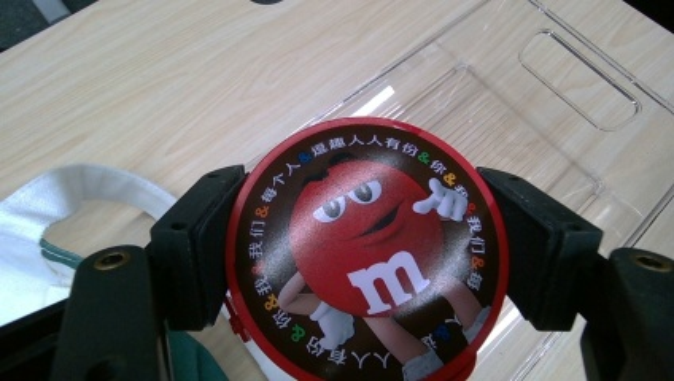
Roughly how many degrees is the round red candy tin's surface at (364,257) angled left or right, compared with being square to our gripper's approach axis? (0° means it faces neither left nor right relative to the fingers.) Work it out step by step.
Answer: Normal (right, down, forward): [0.00, -0.22, -0.98]
Fingers: [0.00, -0.32, 0.95]
Result: 0°
